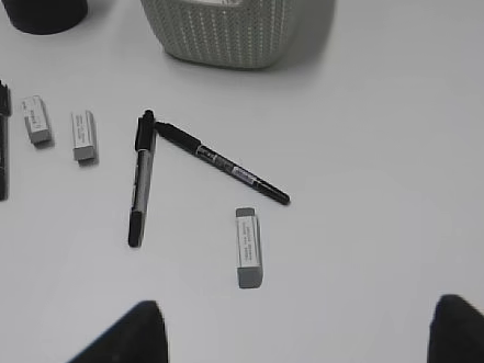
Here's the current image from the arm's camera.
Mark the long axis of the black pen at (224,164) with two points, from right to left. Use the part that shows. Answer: (289,202) and (155,124)
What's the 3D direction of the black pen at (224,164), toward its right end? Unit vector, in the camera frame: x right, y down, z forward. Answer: x=0.77, y=0.45, z=-0.44
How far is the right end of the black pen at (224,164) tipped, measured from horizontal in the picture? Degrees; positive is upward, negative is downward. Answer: -30
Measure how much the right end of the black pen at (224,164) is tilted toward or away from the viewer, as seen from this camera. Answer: toward the viewer by 29°
